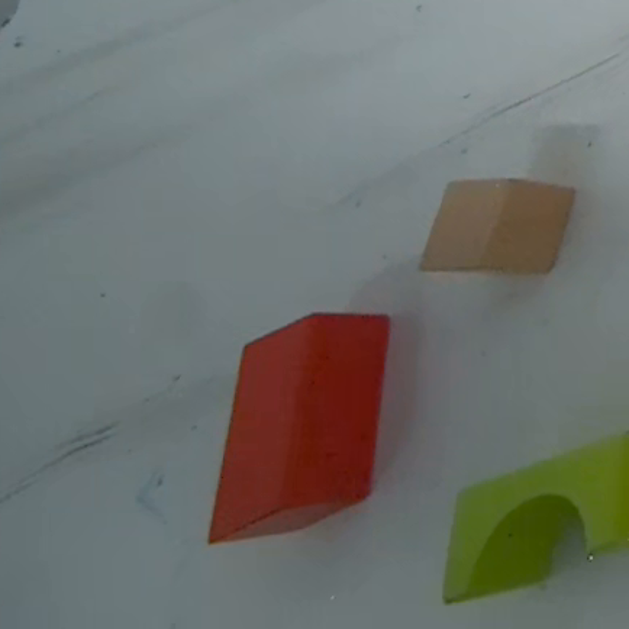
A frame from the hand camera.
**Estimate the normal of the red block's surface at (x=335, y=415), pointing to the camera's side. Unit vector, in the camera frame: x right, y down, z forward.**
x=0.59, y=-0.24, z=-0.77

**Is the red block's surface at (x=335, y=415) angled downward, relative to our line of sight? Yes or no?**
No

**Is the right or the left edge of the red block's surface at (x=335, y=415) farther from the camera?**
Right

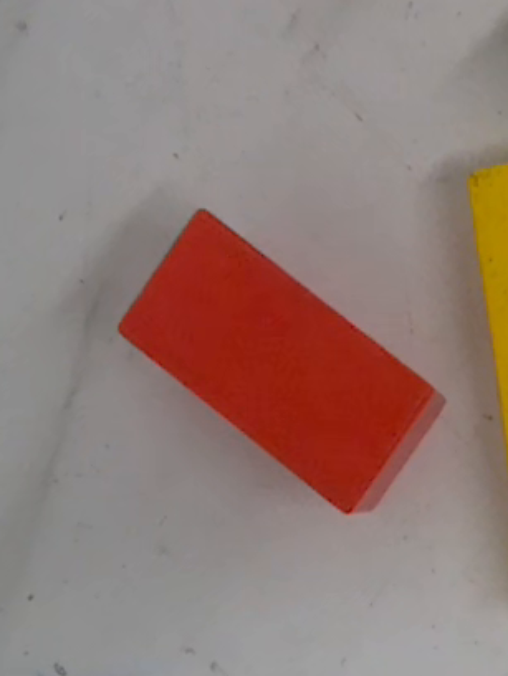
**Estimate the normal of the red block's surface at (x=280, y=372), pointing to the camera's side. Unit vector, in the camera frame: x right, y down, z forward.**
x=-0.21, y=-0.10, z=-0.97

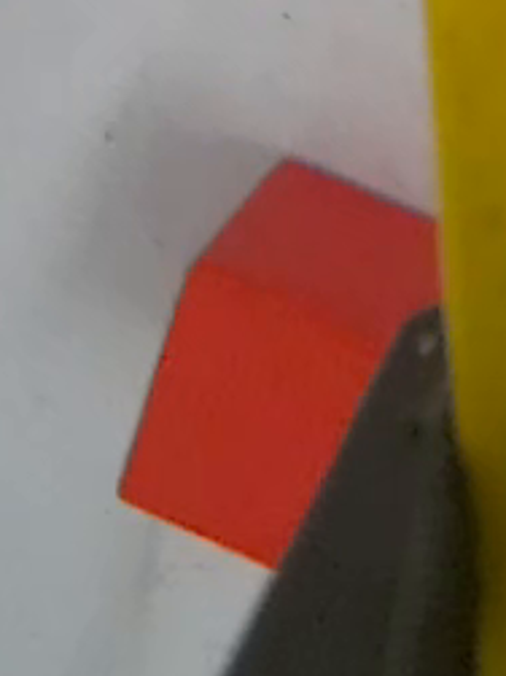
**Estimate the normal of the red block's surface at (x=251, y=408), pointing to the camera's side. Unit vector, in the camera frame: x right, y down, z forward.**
x=-0.34, y=0.48, z=-0.81

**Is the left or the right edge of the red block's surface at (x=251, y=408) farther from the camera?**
Left

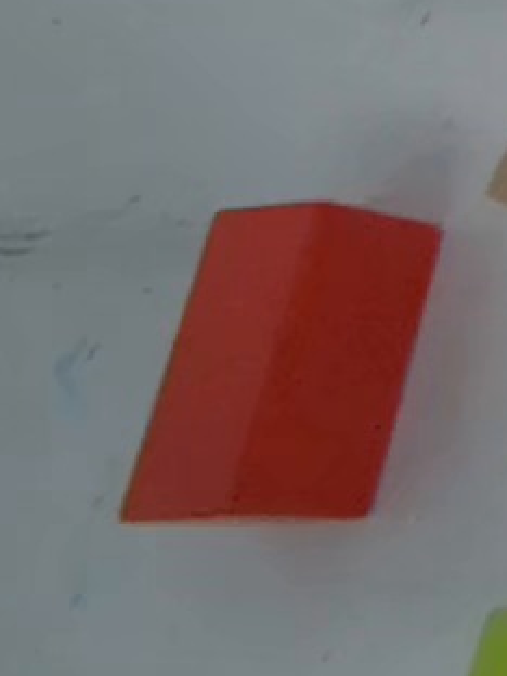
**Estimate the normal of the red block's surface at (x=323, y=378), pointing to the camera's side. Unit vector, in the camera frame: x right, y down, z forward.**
x=0.59, y=0.01, z=-0.81

